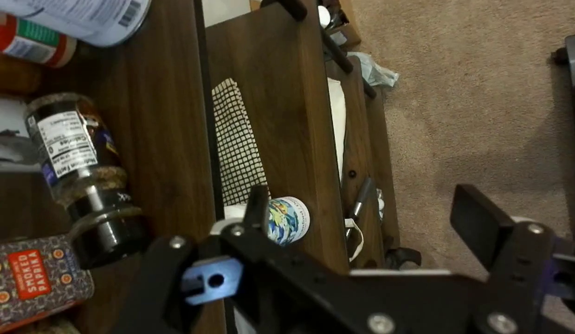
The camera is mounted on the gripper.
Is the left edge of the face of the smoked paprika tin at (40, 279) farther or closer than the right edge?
Closer
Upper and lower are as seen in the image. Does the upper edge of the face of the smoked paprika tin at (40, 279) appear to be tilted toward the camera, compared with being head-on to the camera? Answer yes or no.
No
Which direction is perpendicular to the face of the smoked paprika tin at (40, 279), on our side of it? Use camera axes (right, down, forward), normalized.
x=0.81, y=-0.47, z=-0.35
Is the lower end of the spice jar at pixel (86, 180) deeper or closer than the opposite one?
Closer
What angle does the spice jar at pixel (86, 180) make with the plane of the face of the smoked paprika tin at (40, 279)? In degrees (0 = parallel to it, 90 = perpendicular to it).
1°
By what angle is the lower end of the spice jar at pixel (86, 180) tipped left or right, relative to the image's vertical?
23° right
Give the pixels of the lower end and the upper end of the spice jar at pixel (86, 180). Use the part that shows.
(119, 259) and (50, 95)
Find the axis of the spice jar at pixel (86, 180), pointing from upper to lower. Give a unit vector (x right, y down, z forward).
x=0.46, y=0.87, z=-0.17
